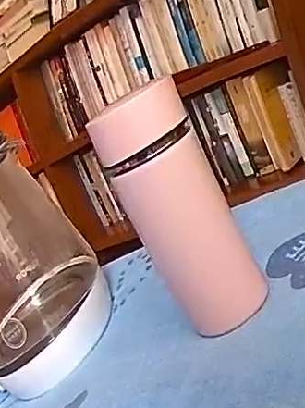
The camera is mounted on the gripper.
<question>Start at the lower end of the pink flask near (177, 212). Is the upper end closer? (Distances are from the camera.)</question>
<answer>yes</answer>
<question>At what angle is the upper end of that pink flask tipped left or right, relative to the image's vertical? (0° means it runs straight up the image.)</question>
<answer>left by 25°</answer>
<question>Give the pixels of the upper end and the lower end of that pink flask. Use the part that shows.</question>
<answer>(129, 93) and (237, 326)</answer>
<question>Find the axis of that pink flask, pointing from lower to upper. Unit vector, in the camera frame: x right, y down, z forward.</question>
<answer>[-0.46, -0.86, -0.24]</answer>
